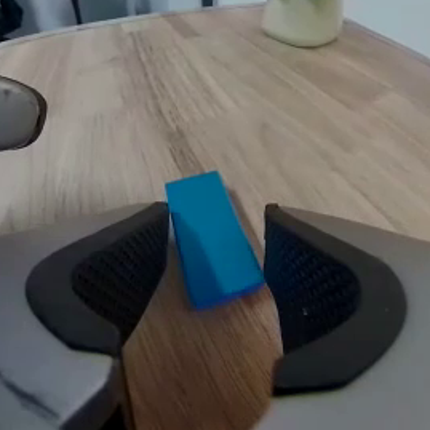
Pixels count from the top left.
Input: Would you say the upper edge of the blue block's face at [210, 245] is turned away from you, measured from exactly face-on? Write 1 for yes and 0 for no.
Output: 1
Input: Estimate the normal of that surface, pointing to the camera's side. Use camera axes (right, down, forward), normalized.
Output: (-0.01, -0.47, -0.88)
